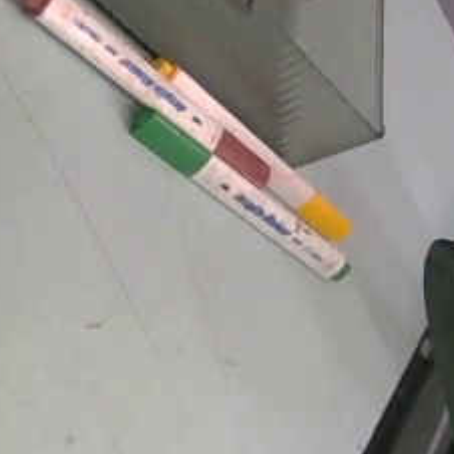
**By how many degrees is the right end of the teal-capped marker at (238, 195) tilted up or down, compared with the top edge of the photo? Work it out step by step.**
Ends: right (346, 275); left (133, 116)
Result: 37° down.

